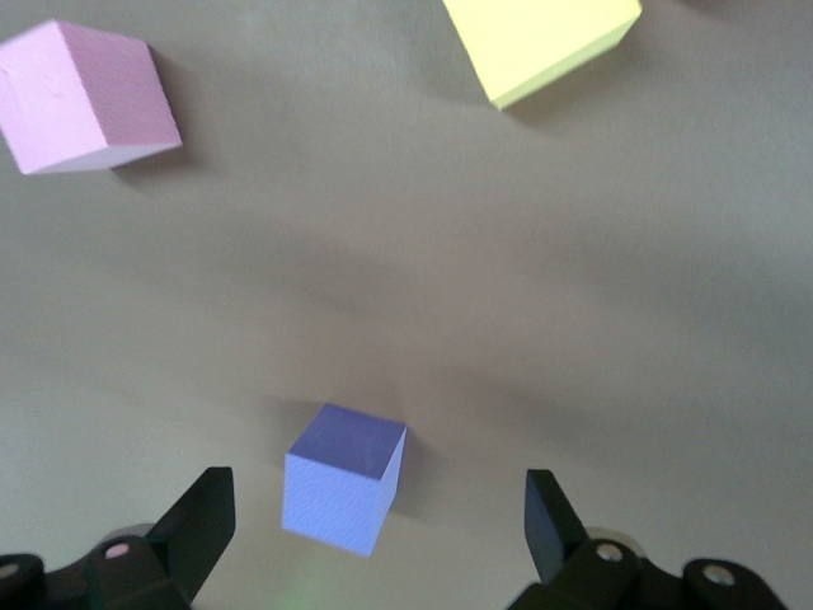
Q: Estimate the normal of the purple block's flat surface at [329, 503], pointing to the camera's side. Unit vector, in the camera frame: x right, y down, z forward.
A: [-0.21, 0.31, -0.93]
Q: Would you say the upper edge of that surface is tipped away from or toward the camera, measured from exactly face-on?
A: Toward
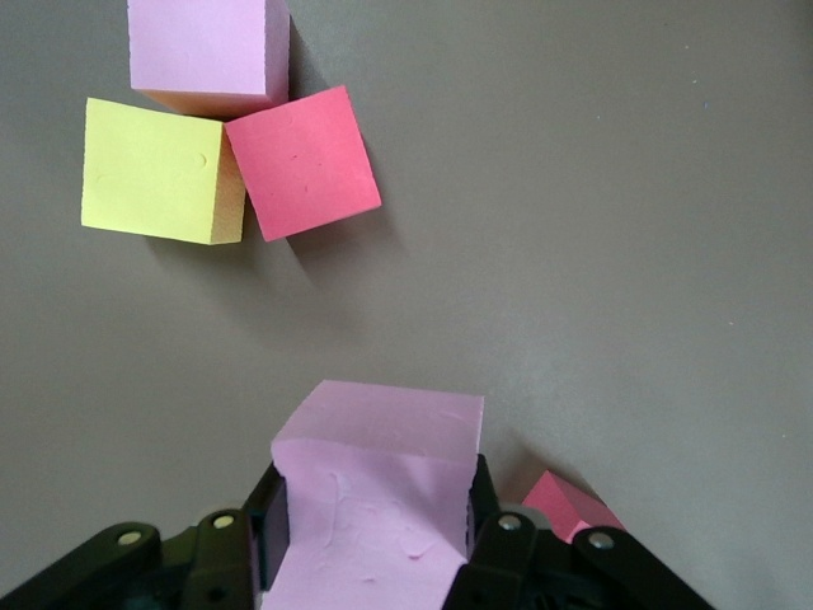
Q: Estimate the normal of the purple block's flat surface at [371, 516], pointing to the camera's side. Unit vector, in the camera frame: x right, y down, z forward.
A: [-0.12, 0.11, -0.99]
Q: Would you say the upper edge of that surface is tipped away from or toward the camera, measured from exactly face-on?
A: Toward
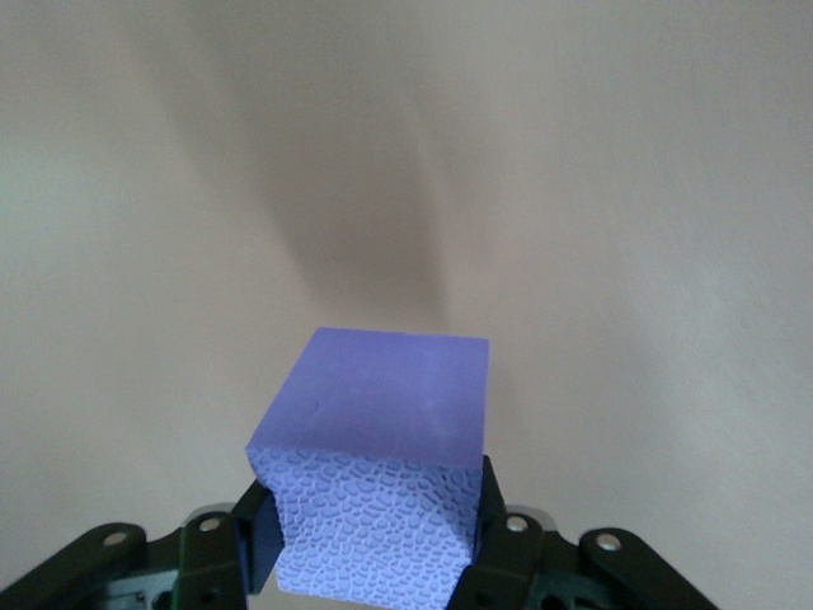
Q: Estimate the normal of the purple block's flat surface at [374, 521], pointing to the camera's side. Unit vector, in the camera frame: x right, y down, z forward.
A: [-0.14, 0.44, -0.89]
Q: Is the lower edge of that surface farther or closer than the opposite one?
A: Farther
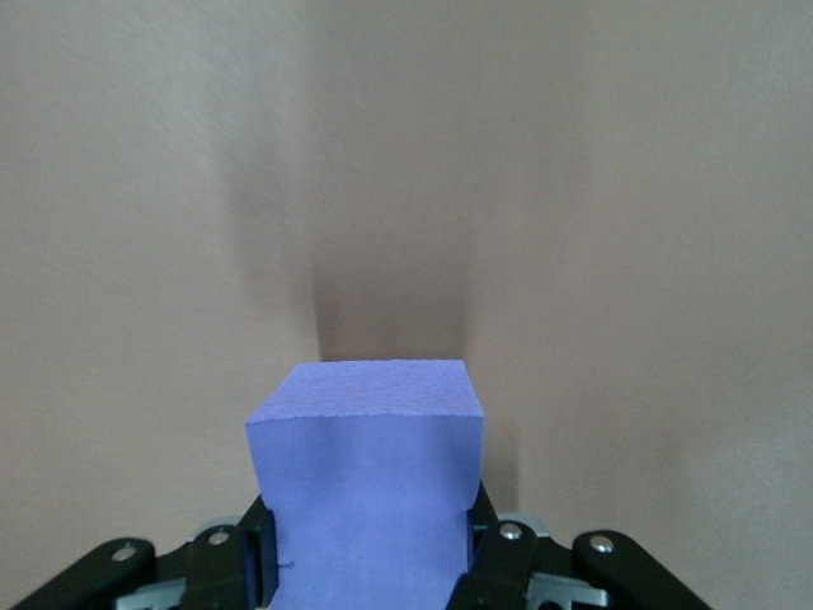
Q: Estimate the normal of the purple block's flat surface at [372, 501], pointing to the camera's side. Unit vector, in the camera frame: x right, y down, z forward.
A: [0.02, 0.20, -0.98]
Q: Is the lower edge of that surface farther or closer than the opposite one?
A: Farther
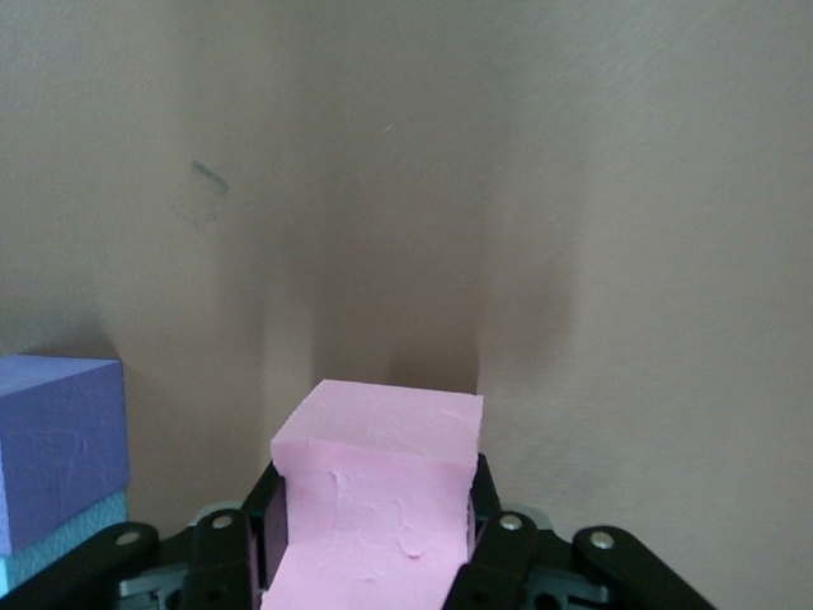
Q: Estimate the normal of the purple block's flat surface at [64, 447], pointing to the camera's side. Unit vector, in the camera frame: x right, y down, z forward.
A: [0.98, 0.02, -0.19]
